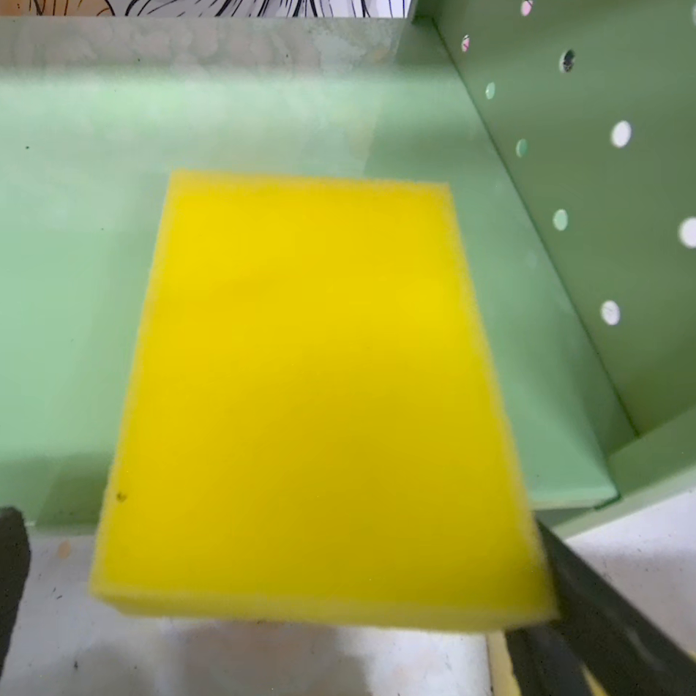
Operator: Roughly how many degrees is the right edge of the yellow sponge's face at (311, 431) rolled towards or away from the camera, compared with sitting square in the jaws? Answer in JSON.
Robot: {"direction": "none", "degrees": 0}
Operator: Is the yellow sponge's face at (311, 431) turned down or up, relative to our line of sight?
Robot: Up
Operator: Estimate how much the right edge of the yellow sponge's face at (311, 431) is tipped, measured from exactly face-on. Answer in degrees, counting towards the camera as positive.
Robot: -6
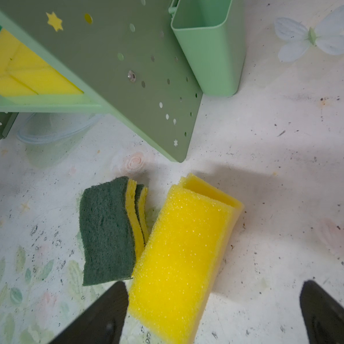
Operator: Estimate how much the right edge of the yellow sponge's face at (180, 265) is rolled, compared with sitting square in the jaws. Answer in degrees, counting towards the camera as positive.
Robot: 18
